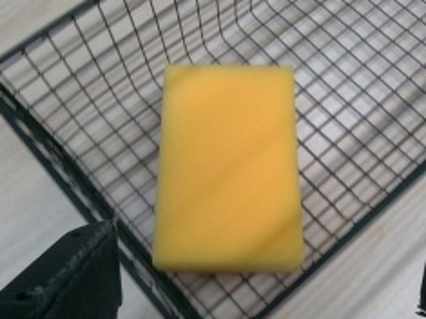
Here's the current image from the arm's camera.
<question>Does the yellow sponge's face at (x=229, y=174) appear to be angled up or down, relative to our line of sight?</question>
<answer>up</answer>
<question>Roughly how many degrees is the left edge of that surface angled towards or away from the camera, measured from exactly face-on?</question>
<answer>0°</answer>
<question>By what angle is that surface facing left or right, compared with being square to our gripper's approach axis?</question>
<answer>1° right</answer>
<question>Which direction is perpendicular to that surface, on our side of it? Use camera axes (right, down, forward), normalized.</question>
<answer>[-0.04, -0.42, -0.91]</answer>
